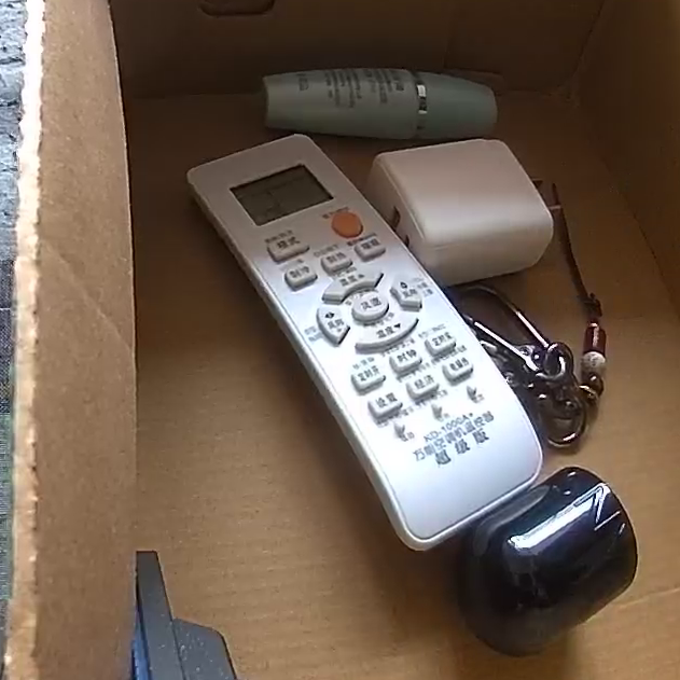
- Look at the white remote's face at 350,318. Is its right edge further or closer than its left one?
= further
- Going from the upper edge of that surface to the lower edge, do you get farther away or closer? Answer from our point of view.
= closer
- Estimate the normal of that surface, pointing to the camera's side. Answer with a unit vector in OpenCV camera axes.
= (0.14, -0.55, -0.83)
